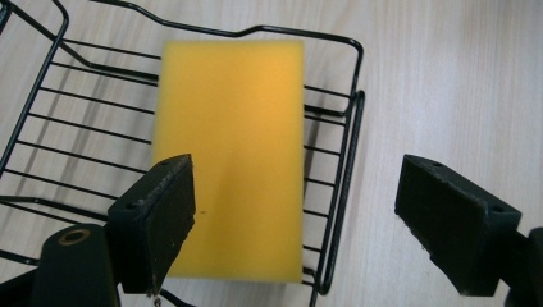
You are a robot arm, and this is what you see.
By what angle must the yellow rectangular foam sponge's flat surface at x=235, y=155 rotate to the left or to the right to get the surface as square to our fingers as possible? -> turn it to the right by 3 degrees
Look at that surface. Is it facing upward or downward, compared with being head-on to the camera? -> upward
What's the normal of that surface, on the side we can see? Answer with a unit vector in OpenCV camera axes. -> [-0.05, -0.19, -0.98]
